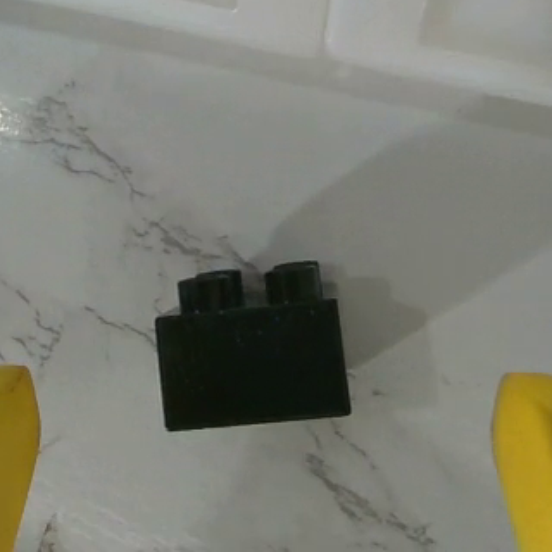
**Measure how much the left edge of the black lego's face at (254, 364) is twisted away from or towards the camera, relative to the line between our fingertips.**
6° away

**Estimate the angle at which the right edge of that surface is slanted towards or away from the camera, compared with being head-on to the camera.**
7° towards

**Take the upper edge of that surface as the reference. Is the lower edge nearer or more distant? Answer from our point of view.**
more distant

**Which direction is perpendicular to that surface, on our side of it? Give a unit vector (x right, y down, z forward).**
x=-0.09, y=0.08, z=-0.99

